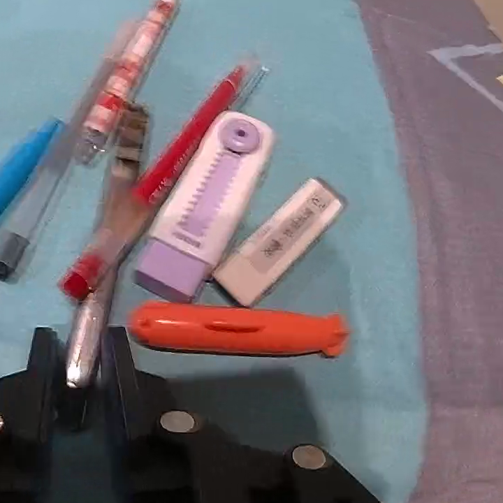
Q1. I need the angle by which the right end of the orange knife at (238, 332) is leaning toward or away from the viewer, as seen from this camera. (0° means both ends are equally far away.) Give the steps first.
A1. Ends: right (349, 336); left (127, 324)
Axis, left to right (right, down, forward): (0.96, 0.08, 0.26)
Result: away by 15 degrees

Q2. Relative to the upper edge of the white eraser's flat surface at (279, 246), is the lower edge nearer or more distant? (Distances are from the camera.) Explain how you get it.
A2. Normal (right, down, forward): (0.22, -0.43, -0.88)
Result: nearer

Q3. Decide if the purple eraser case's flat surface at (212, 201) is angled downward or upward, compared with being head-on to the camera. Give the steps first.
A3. Normal (right, down, forward): (0.22, -0.45, -0.86)
Result: up

